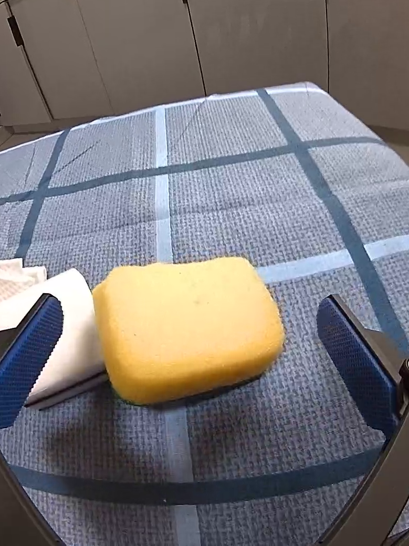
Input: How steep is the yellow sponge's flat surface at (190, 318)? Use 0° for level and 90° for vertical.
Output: 14°
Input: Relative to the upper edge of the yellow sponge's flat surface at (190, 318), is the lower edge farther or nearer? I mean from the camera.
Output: nearer
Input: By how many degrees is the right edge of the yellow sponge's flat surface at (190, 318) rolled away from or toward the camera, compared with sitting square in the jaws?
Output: 1° away
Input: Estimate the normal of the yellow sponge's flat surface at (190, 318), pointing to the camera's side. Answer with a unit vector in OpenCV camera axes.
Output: x=0.06, y=-0.64, z=-0.77
